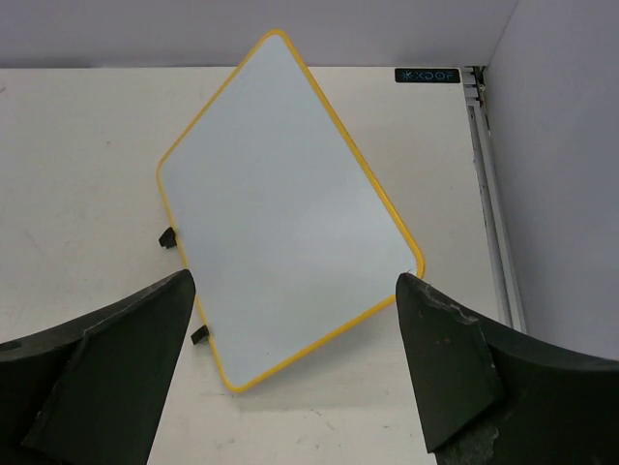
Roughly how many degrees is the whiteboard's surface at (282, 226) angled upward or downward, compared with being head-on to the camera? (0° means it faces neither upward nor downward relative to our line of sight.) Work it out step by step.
Normal (right, down, forward): [-0.58, -0.10, -0.81]
Result: 8° up
